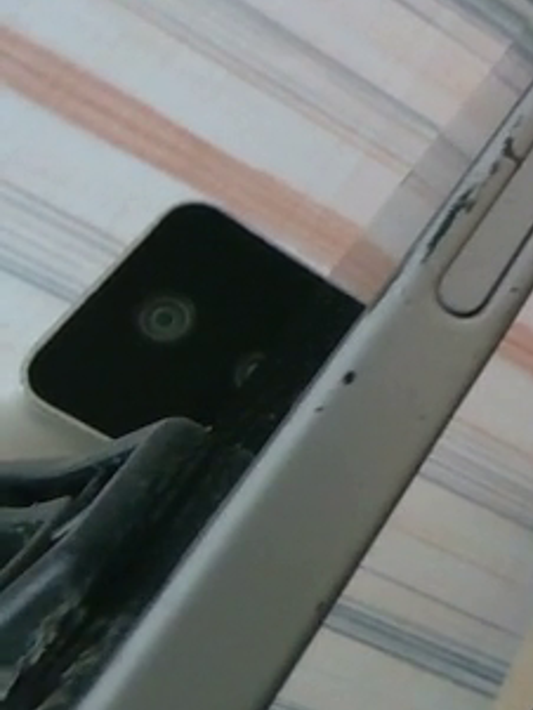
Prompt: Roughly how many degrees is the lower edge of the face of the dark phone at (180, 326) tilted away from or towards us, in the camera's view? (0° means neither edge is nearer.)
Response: Towards us by 13 deg.

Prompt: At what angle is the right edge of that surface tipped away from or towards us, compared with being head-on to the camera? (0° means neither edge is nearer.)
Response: Away from us by 3 deg.

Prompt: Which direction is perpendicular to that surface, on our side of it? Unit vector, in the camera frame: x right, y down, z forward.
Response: (0.12, -0.20, -0.97)

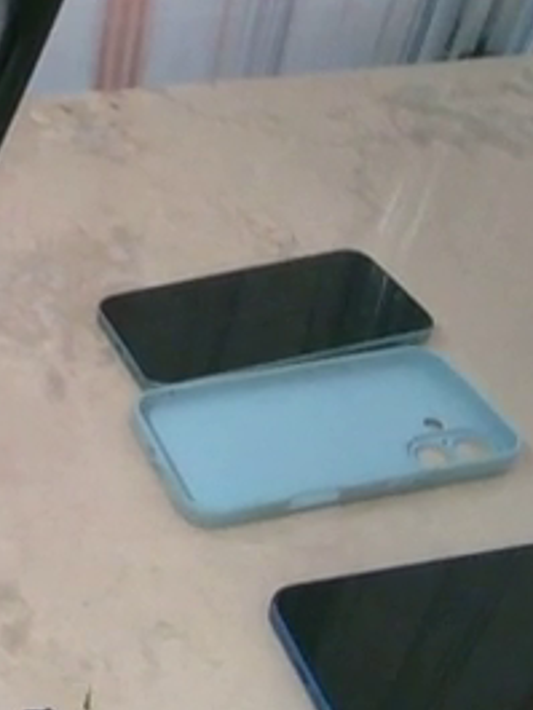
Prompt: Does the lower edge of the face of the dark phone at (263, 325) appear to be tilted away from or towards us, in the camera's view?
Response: Towards us.

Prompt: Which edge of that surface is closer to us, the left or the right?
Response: The left edge.

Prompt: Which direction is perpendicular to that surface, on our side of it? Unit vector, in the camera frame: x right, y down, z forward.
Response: (0.19, -0.75, -0.63)

